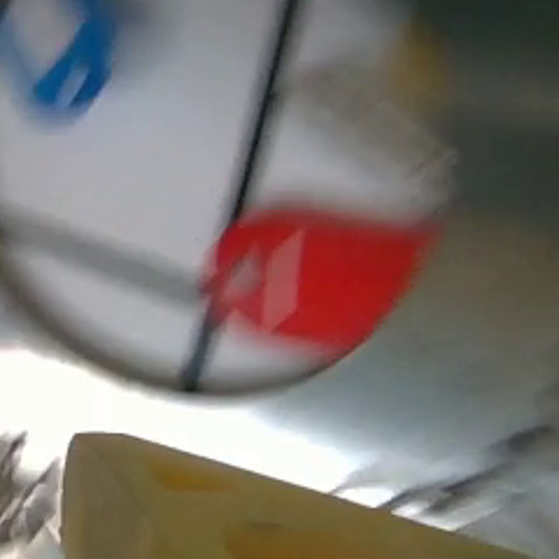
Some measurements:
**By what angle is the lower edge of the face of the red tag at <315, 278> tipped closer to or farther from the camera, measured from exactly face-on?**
Farther from the camera by 3°.

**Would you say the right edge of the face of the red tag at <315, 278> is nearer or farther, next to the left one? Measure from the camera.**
Nearer.

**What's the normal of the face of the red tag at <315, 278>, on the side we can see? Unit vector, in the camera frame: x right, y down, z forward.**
(-0.29, 0.06, -0.95)

